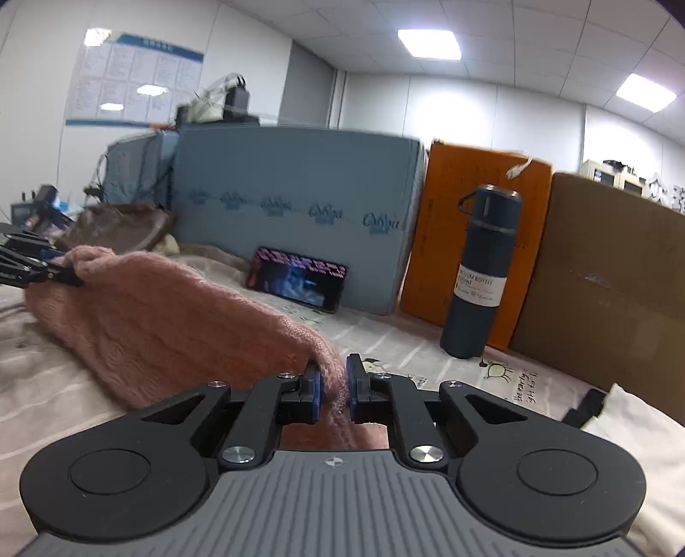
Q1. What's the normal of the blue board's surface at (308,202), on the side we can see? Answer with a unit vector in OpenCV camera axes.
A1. [-0.28, 0.20, -0.94]

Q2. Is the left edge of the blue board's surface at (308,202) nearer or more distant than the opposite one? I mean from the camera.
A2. more distant

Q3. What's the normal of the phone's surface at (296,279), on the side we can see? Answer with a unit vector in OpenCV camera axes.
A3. [-0.15, -0.34, -0.93]

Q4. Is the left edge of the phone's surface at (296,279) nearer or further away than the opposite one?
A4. further away

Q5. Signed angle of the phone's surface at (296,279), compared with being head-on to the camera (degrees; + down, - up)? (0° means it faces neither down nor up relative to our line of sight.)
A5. -21

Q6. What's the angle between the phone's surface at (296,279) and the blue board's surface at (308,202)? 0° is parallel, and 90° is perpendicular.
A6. 32 degrees

